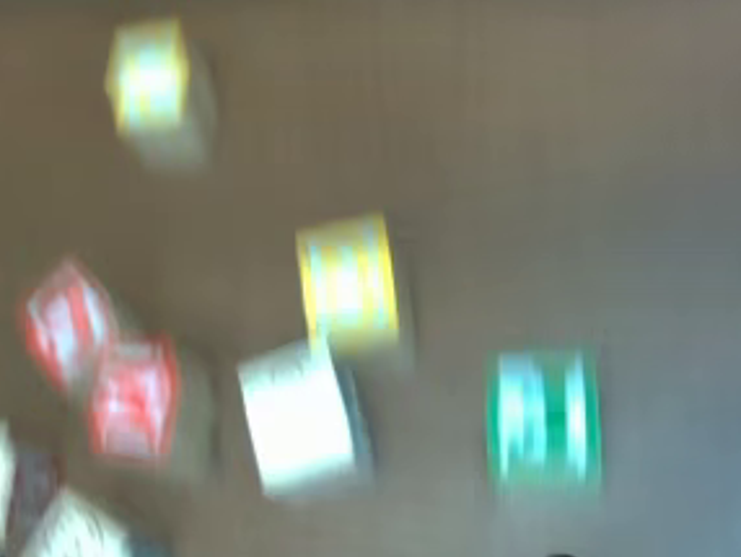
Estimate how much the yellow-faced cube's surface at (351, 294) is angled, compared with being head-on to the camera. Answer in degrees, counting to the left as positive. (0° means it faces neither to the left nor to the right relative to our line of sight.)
17
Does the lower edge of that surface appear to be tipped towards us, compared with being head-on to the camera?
Yep
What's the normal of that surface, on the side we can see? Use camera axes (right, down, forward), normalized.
x=-0.25, y=-0.40, z=-0.88
